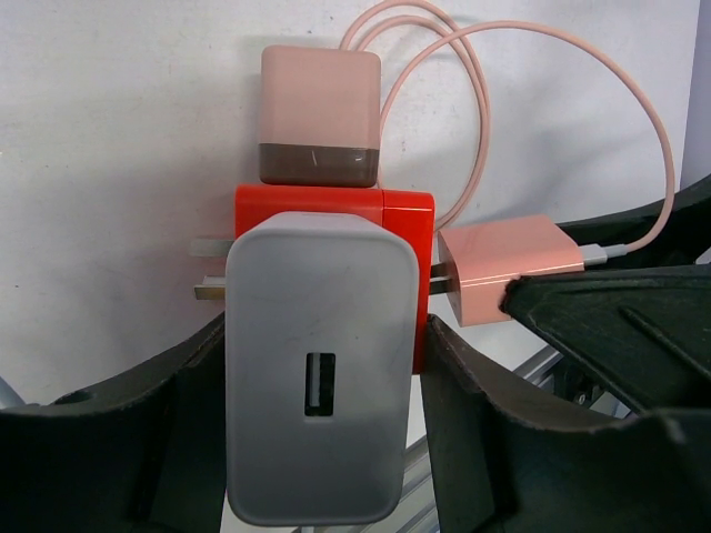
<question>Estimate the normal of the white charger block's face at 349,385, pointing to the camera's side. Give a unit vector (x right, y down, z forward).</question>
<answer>x=0.10, y=0.11, z=-0.99</answer>
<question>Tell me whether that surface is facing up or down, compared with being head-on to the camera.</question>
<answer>down</answer>
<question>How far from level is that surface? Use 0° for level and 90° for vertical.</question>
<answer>34°</answer>
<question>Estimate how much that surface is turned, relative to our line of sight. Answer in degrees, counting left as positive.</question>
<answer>-5</answer>
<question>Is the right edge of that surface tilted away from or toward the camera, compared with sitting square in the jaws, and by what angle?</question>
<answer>6° away from the camera</answer>
